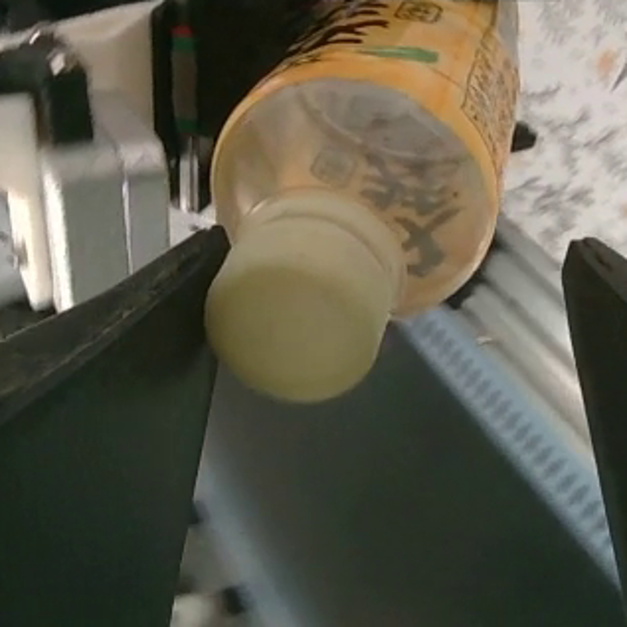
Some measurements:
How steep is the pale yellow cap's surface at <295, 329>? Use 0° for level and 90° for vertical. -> 46°.
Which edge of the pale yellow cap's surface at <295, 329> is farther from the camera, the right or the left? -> The left edge.
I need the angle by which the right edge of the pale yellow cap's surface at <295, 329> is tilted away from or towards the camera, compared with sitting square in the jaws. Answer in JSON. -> {"direction": "towards", "degrees": 3}
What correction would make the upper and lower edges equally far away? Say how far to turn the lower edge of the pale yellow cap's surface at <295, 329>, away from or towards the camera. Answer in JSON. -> {"turn": "towards", "degrees": 27}
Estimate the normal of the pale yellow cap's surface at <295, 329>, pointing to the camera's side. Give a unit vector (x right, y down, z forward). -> (-0.16, 0.43, -0.89)
